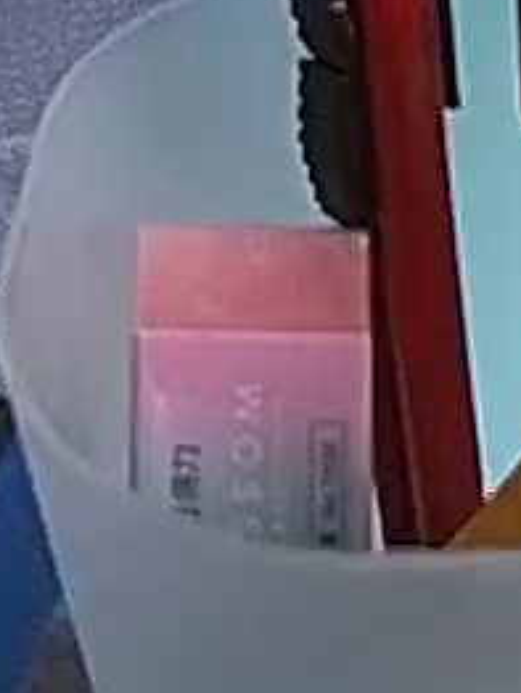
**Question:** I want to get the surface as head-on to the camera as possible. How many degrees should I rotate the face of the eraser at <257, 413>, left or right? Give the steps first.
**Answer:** Normal (right, down, forward): (-0.02, -0.21, -0.98)
Result: turn it 1° right

